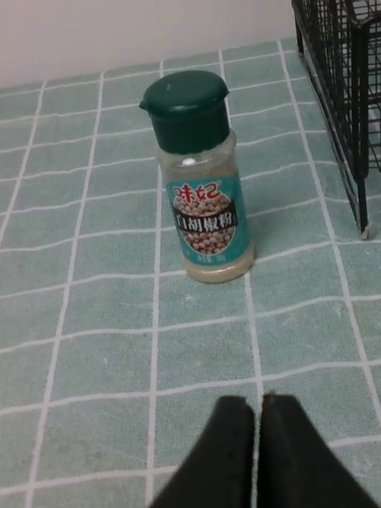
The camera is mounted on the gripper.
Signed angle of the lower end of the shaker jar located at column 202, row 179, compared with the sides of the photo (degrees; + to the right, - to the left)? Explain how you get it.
Ends: lower column 220, row 282; upper column 183, row 70
Result: 10
